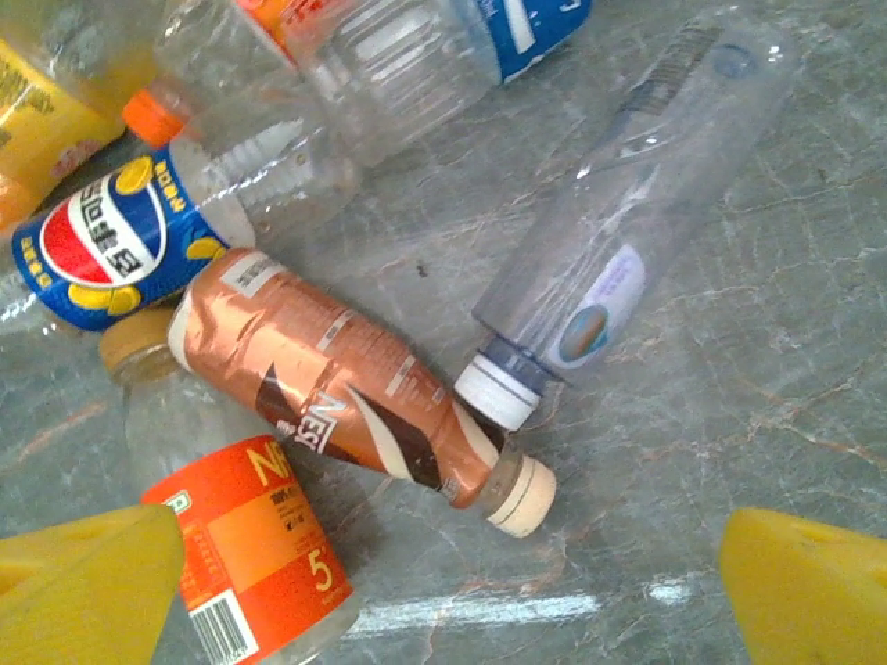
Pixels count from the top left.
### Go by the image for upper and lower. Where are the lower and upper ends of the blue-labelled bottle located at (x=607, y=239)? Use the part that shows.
(x=477, y=409) and (x=771, y=26)

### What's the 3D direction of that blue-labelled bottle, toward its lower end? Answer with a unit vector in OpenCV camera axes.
(-0.61, 0.79, 0.05)

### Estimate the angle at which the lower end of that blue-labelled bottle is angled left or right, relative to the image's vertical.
37° left.

